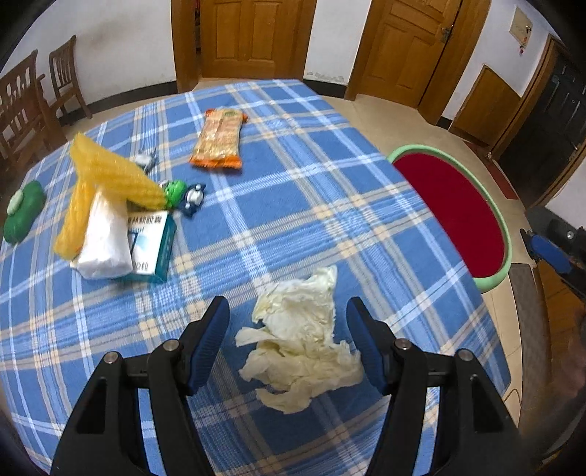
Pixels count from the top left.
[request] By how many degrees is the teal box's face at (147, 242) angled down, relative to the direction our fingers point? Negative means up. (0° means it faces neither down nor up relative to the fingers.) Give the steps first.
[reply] Normal (right, down, forward): x=0.16, y=-0.50, z=-0.85
Fingers: x=-0.02, y=-0.25, z=0.97
Result: -45
